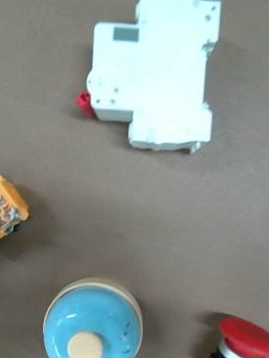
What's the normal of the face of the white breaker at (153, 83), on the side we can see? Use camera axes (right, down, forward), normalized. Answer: [-0.01, -0.03, -1.00]
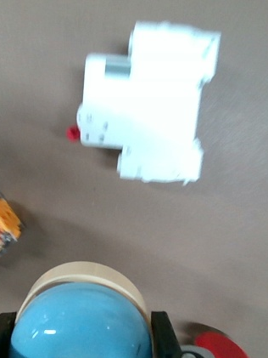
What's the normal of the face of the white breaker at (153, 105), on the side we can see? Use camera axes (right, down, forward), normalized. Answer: [0.03, 0.14, -0.99]
